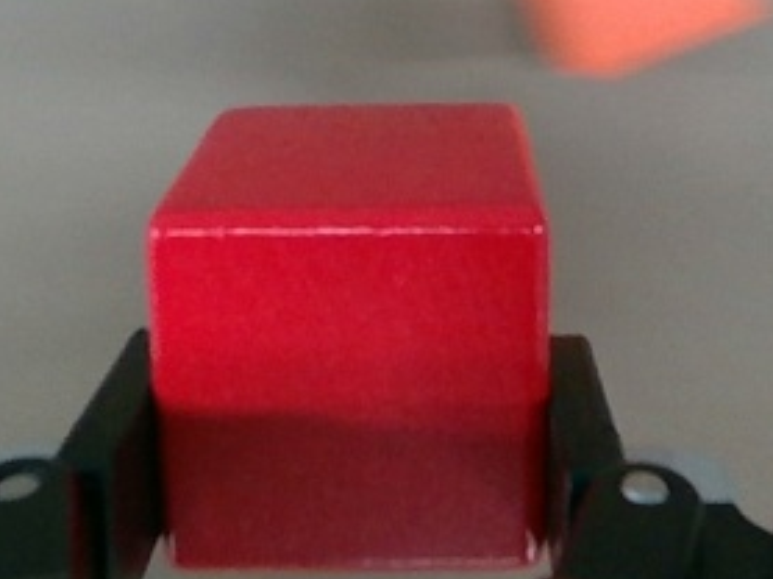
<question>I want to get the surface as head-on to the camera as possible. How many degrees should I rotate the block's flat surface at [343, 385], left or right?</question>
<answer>turn it 3 degrees right</answer>
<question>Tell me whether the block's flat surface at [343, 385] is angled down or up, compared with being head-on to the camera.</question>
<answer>down</answer>
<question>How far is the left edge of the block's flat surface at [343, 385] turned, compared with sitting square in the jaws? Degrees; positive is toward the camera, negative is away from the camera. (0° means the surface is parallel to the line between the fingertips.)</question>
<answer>1</answer>
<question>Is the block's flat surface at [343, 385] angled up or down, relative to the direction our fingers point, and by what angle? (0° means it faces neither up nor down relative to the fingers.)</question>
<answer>2 degrees down</answer>
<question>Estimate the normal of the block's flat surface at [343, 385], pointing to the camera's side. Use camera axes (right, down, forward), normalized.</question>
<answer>(-0.01, 0.39, -0.92)</answer>
